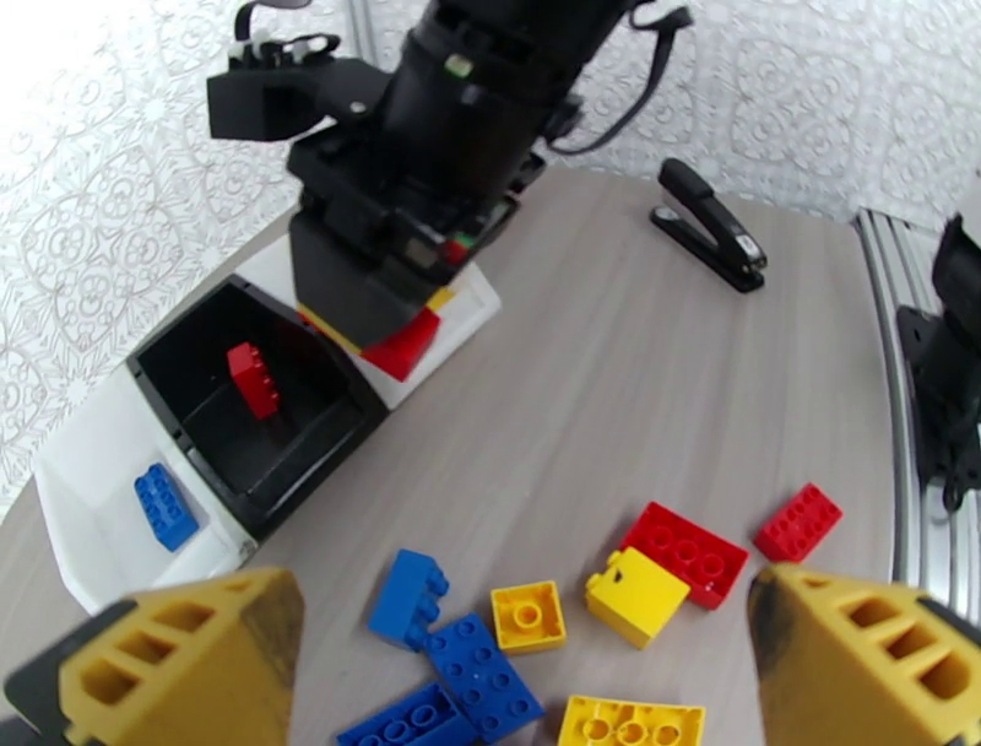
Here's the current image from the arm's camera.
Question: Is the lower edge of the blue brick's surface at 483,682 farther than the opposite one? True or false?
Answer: false

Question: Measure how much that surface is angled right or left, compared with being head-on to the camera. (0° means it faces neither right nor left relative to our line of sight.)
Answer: 6° left

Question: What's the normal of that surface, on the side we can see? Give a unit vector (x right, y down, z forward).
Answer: [-0.09, -0.71, -0.70]

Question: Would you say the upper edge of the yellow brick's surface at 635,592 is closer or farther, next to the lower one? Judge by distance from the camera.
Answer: farther

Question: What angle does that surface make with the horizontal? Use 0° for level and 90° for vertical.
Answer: 3°

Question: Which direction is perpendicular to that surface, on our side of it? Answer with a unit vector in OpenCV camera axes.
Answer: [-0.13, -0.65, -0.75]

